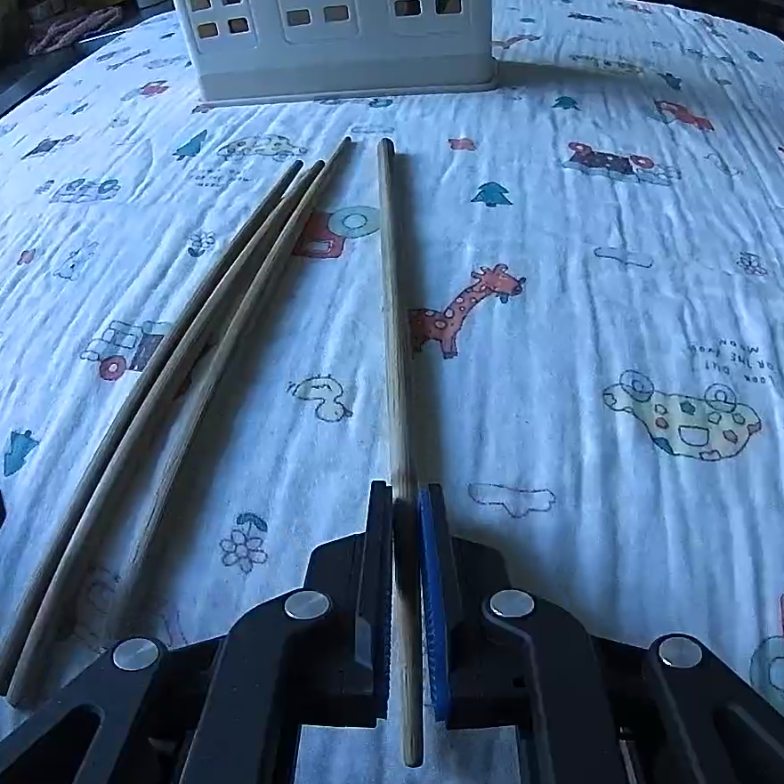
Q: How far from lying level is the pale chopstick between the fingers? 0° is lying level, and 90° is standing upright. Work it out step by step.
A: Ends: upper 384,138; lower 415,766
Axis, lower to upper (right, down, forward): (-0.03, -0.80, 0.59)
Up: (-0.09, -0.59, -0.80)
Result: 0°
